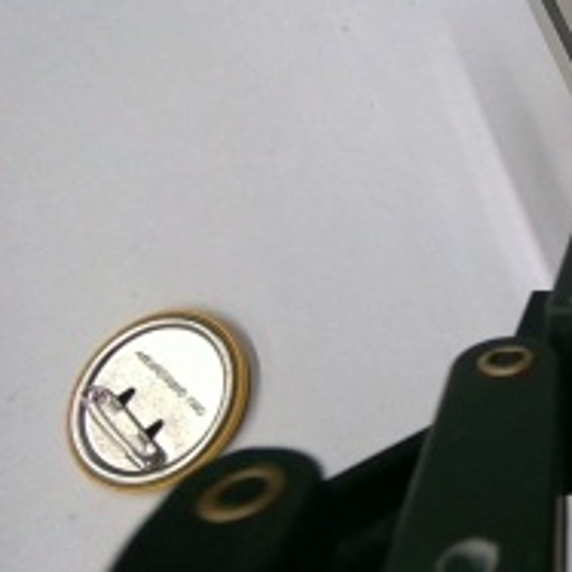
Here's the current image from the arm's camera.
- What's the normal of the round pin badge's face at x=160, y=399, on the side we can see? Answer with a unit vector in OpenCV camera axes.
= [-0.51, -0.27, -0.81]
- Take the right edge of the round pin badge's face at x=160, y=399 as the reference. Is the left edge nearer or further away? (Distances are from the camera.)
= Further away.
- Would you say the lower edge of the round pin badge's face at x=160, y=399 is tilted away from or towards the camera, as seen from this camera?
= Towards.
